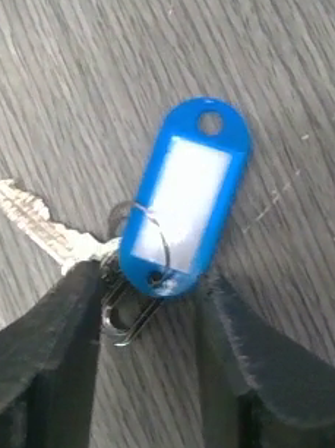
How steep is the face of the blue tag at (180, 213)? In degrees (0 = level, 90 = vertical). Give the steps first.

Normal (right, down, forward): [-0.14, 0.02, -0.99]
Up: [-0.16, -0.01, -0.99]
Result: 2°

